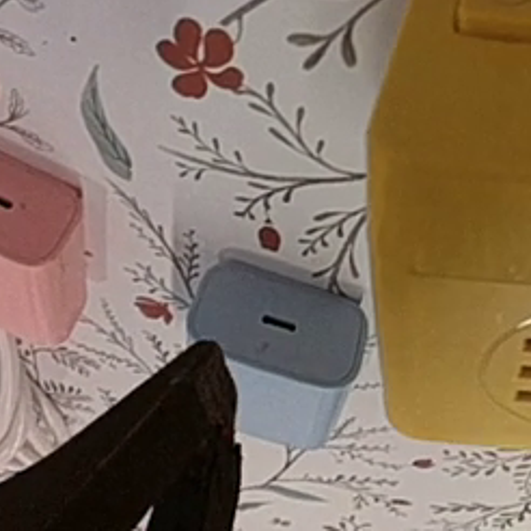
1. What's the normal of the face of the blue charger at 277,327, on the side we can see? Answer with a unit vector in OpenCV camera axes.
(0.12, -0.52, -0.84)
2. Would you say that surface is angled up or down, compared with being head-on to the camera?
up
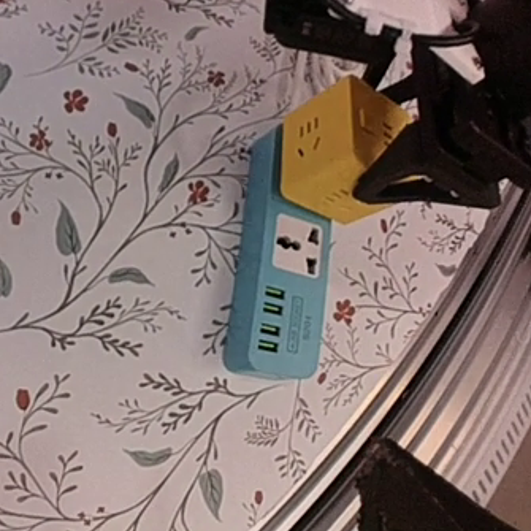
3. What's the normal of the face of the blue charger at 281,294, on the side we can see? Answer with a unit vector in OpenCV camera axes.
(0.52, -0.17, -0.84)
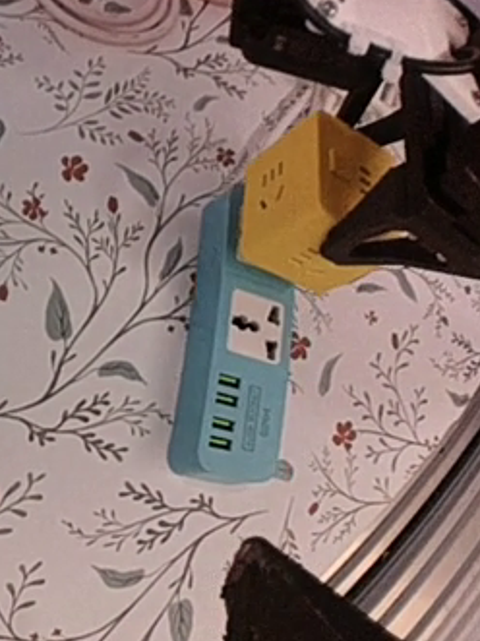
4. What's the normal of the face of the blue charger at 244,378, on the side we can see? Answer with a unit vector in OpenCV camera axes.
(0.58, -0.19, -0.79)
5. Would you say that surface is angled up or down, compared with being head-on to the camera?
up
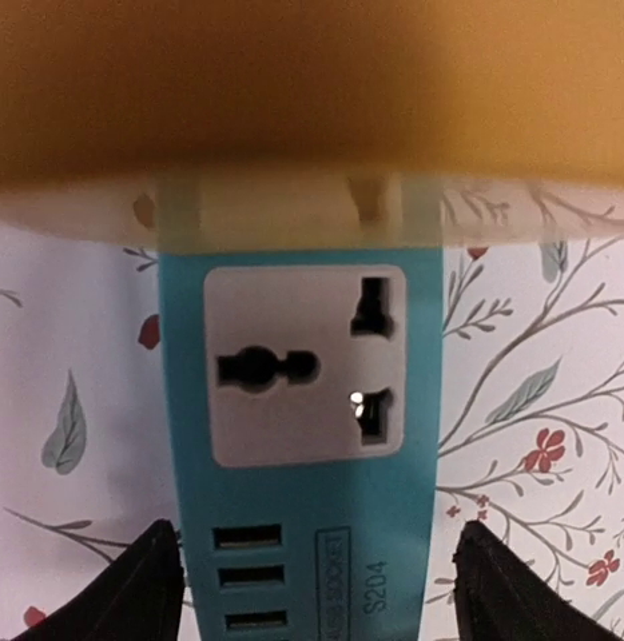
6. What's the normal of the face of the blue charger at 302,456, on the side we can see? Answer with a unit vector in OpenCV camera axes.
(0.17, 0.09, -0.98)
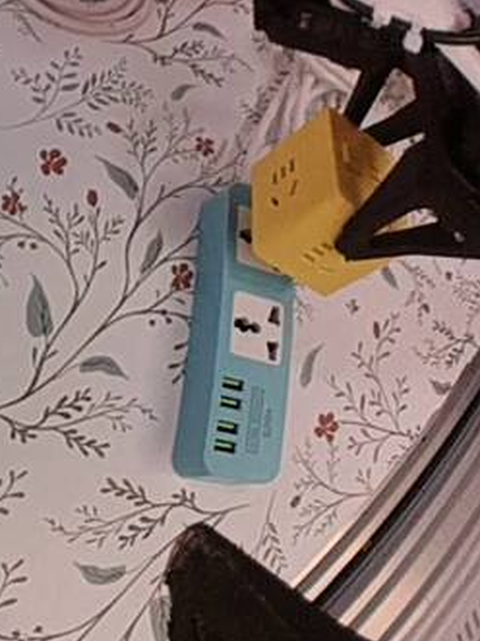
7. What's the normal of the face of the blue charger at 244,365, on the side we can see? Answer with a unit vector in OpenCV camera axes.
(0.55, -0.22, -0.80)
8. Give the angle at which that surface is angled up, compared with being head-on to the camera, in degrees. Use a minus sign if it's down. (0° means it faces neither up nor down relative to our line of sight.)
11
